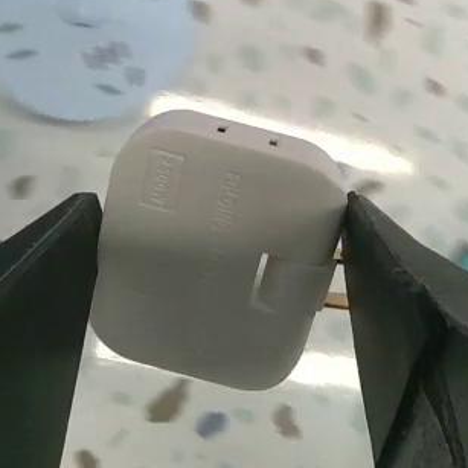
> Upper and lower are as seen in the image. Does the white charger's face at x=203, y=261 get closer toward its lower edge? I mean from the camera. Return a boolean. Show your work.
Normal (right, down, forward): x=-0.09, y=0.40, z=-0.91
Result: false
